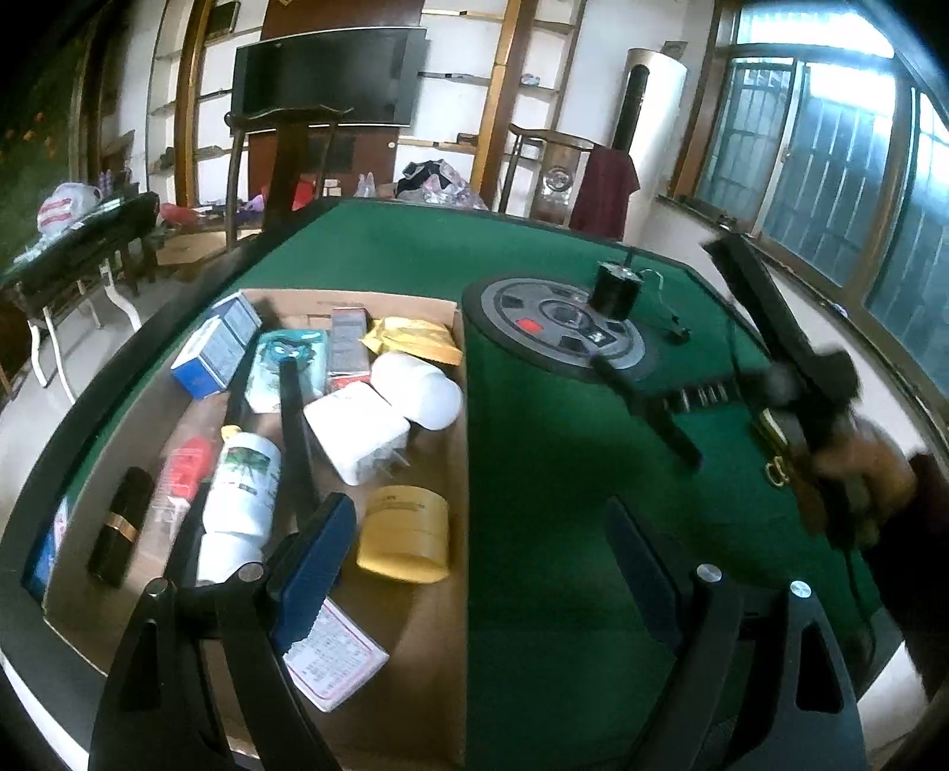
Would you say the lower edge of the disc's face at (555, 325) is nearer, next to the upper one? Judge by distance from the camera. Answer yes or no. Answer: yes
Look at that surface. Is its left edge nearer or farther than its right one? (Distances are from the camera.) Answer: nearer
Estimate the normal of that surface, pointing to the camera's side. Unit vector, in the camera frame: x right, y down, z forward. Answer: (0.17, -0.76, -0.63)
